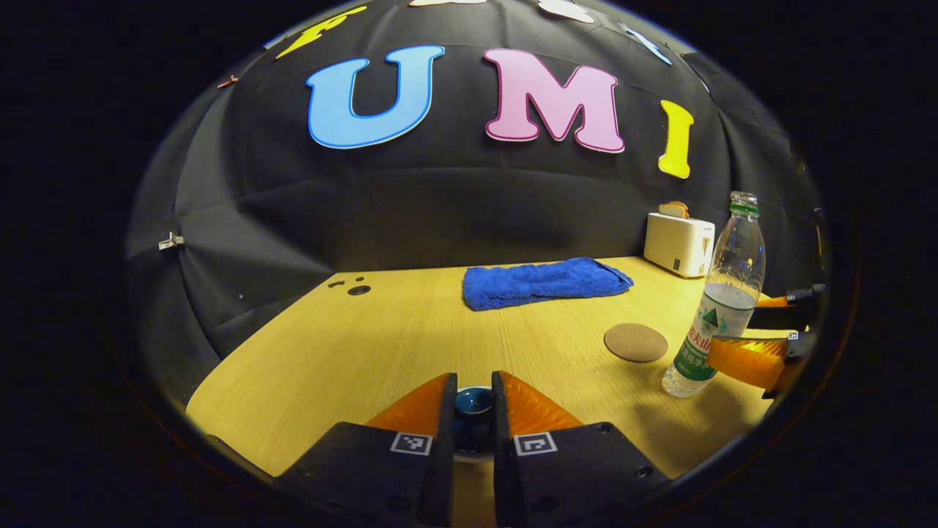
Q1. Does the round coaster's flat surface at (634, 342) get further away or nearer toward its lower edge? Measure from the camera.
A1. nearer

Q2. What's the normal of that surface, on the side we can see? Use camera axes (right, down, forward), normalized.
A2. [-0.05, -0.95, -0.31]

